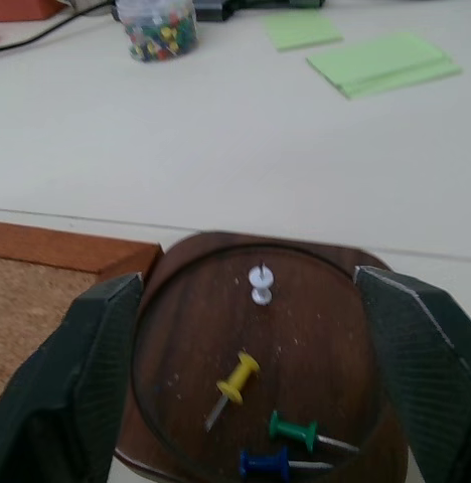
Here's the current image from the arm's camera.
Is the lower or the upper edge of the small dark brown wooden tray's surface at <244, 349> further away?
Upper.
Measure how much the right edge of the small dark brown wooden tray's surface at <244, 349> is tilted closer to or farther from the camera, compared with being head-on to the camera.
0 degrees.
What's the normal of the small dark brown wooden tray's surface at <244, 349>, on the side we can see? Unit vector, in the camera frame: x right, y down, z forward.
x=-0.03, y=-0.67, z=-0.74
